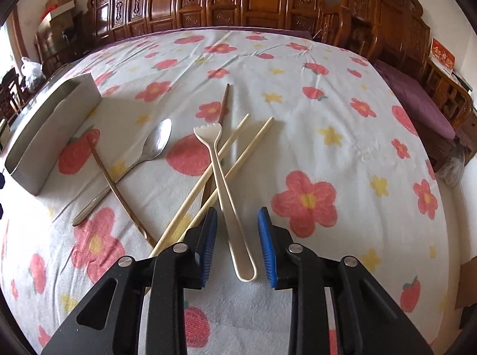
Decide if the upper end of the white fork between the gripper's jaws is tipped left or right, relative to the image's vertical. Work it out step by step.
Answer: Ends: upper (x=206, y=124); lower (x=249, y=281)
Result: Left.
